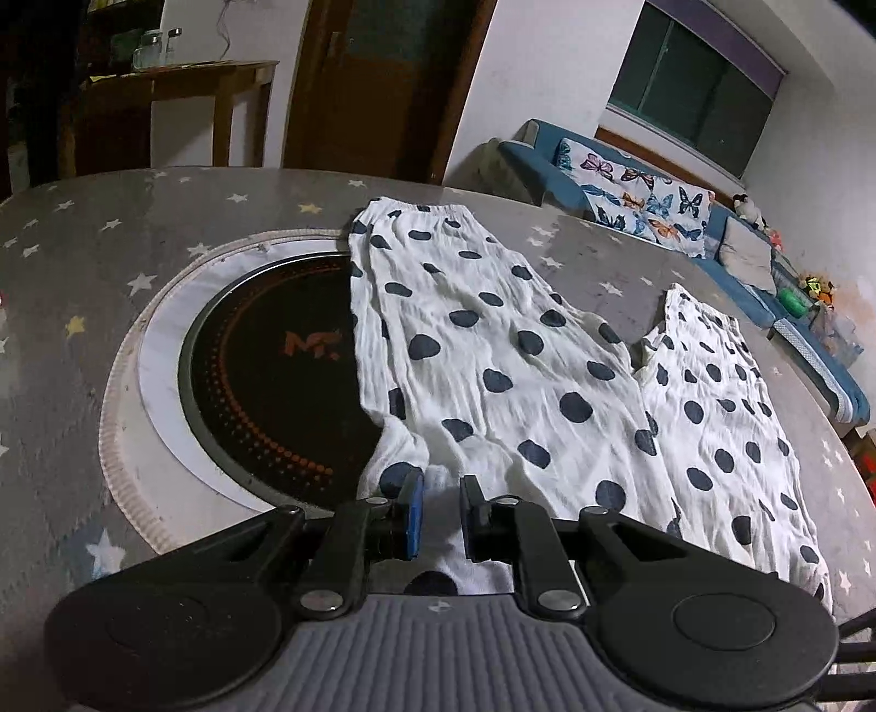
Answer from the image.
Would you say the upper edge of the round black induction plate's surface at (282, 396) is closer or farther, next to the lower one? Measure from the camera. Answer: farther
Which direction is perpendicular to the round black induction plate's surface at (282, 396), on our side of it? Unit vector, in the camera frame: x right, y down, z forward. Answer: (0.23, -0.74, -0.64)
